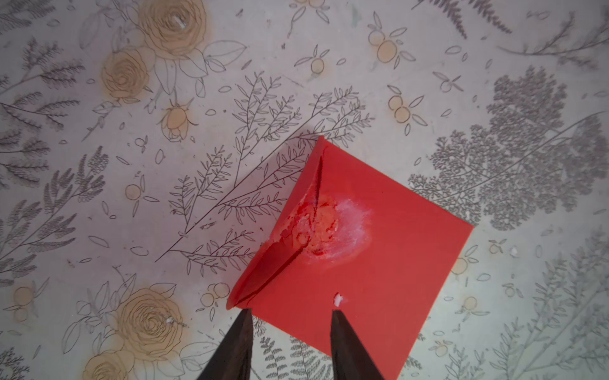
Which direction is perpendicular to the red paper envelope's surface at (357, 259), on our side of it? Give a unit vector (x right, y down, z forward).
[0.06, 0.03, -1.00]
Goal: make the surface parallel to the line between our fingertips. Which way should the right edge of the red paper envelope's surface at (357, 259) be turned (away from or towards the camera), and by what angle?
Turn it 2 deg towards the camera.
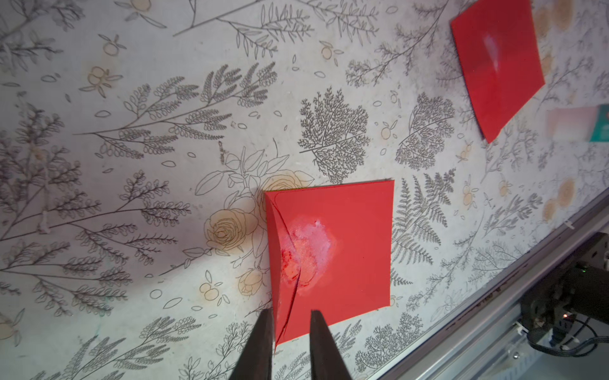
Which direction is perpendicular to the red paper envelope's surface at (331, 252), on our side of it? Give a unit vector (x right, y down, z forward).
[0.40, 0.10, -0.91]
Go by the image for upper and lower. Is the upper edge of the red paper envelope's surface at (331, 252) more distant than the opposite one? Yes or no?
No.
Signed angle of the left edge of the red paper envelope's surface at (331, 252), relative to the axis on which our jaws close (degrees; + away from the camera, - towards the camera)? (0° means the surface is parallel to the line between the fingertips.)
-21
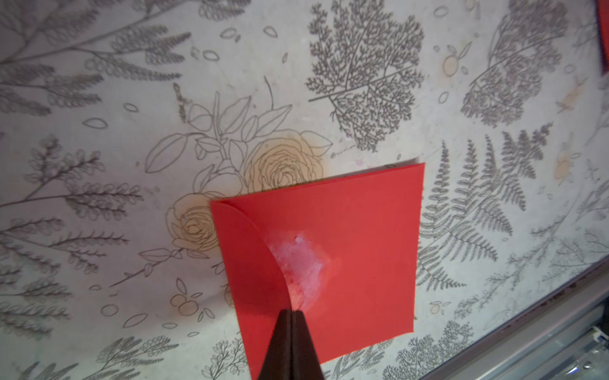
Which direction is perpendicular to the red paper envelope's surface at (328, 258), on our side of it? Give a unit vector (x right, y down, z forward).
[0.27, 0.22, -0.94]
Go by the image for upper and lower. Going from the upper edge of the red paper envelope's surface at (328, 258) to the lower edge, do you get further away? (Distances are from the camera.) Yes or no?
Yes.
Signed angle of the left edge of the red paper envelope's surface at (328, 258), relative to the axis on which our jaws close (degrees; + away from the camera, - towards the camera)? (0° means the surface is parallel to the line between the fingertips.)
-14
